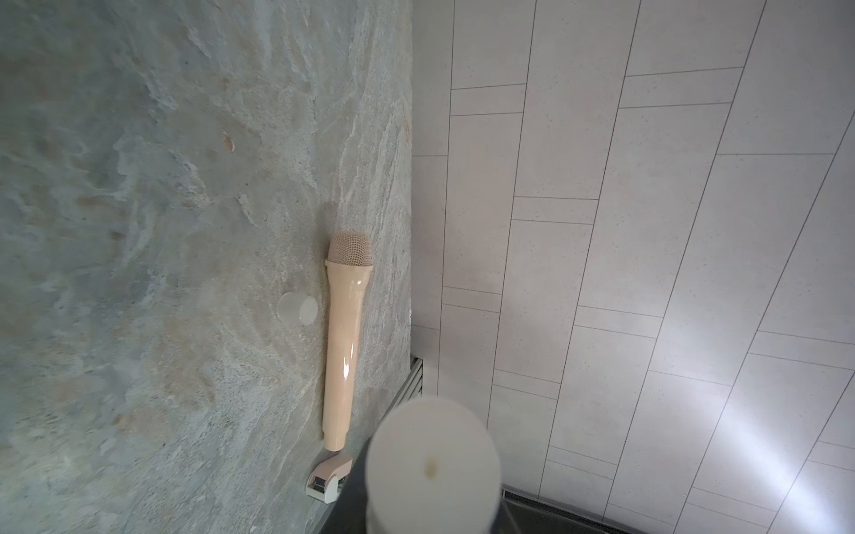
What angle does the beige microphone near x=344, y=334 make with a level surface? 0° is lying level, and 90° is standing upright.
5 deg.
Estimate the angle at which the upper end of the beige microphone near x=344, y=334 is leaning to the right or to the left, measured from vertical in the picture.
Right by 5 deg.
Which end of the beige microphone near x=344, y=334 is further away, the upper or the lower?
Lower.
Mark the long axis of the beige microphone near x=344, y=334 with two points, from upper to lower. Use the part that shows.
x=354, y=231 and x=332, y=450
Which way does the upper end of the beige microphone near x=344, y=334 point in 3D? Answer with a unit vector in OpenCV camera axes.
x=0.15, y=-0.97, z=-0.17
